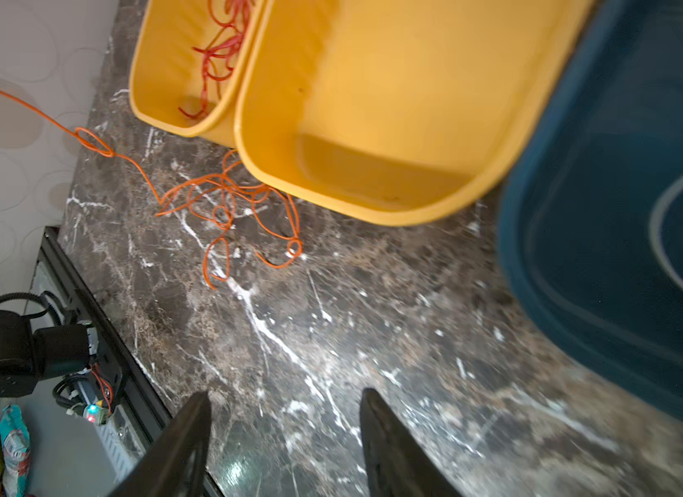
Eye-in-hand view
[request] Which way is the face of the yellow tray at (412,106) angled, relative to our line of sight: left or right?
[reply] Left.
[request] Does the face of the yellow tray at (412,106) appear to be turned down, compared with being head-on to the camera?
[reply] Nope.
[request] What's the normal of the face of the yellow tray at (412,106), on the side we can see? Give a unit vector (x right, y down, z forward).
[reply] x=-0.39, y=-0.07, z=-0.92
